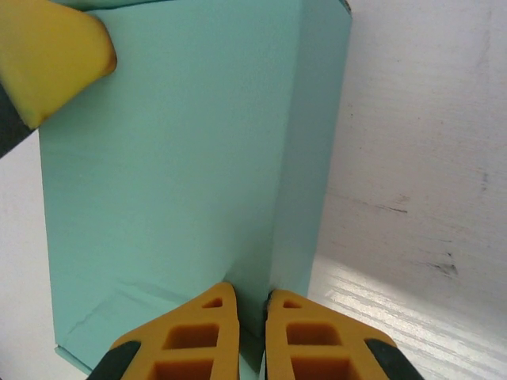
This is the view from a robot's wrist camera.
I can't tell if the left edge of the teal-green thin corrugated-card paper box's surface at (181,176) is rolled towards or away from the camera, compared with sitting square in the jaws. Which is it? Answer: away
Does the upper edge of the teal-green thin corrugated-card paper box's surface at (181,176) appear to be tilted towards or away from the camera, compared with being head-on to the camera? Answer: towards
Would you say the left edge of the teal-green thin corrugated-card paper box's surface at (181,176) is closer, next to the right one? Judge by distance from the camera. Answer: no
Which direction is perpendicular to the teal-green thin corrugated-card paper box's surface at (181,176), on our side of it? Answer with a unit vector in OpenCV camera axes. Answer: (-0.48, 0.16, -0.86)
